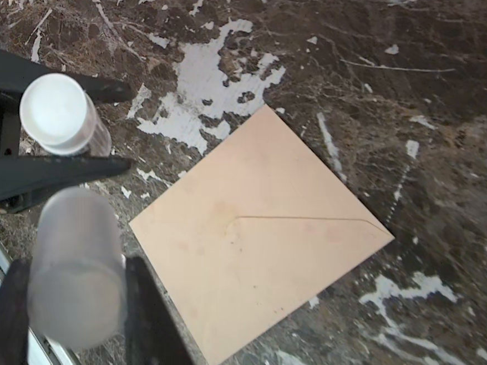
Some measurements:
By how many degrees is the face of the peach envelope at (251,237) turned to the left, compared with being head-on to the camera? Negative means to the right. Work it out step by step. Normal (right, down, forward): (-0.15, 0.00, -0.99)
Result: 8
